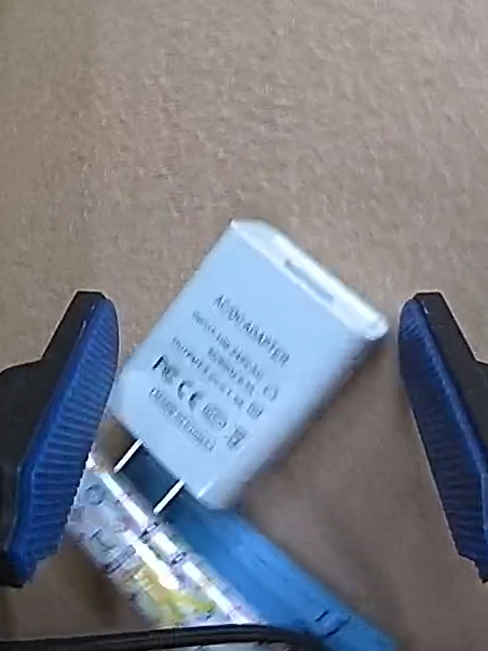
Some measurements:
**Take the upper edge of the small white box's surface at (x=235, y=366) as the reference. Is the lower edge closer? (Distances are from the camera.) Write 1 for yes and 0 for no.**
0

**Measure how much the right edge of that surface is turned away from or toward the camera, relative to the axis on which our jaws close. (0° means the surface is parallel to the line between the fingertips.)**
24 degrees toward

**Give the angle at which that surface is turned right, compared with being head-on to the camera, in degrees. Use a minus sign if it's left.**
-26

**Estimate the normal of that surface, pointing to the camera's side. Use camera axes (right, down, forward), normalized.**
(-0.42, 0.09, -0.90)

